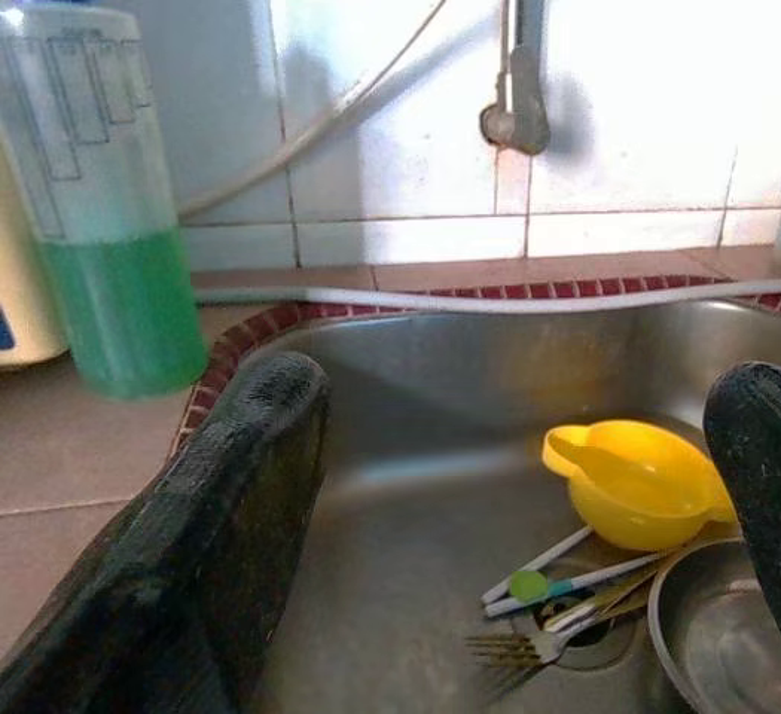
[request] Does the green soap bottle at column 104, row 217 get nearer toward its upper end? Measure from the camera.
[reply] yes
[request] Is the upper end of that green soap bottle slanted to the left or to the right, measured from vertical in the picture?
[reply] left
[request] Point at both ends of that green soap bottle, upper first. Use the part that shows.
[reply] column 49, row 0 and column 147, row 397
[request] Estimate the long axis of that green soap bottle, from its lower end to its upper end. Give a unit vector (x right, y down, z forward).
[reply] (-0.02, -0.89, -0.46)
